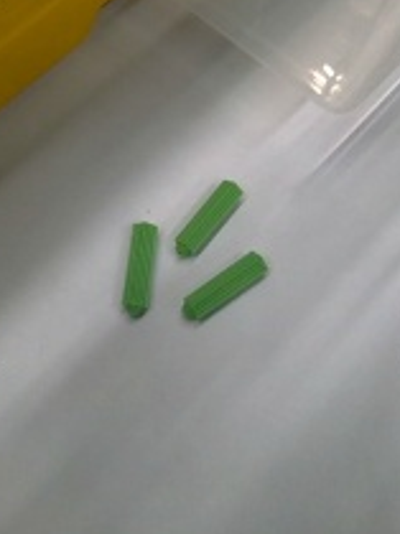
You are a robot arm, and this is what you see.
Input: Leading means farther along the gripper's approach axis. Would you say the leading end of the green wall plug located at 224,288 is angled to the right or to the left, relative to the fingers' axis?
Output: Right
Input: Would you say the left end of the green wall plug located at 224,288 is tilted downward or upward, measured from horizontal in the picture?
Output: Down
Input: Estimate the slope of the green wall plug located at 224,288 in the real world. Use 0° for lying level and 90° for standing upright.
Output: 1°
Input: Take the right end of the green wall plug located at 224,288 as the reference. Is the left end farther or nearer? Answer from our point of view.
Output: Nearer
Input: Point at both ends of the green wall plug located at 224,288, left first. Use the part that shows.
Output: 185,315 and 264,260
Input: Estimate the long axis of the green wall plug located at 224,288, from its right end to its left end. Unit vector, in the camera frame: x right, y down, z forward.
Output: (-0.81, 0.55, -0.22)
